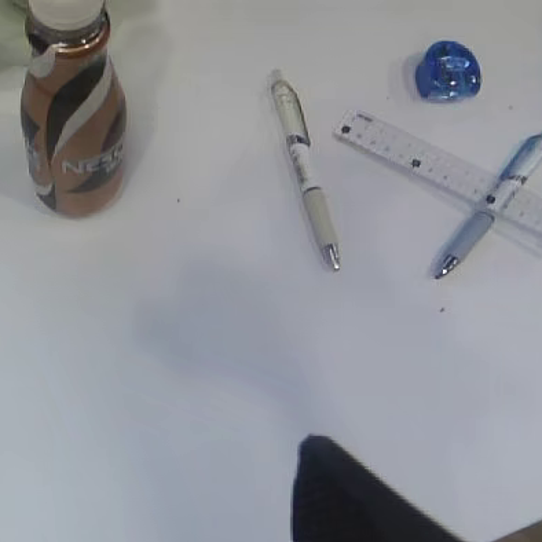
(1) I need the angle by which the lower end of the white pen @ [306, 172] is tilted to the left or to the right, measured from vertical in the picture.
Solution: 16° to the right.
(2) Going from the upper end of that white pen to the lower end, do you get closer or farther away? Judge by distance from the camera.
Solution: Closer.
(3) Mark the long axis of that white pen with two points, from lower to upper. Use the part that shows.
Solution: [334, 271] and [277, 69]
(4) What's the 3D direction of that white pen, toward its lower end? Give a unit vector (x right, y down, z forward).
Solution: [0.23, 0.91, -0.35]
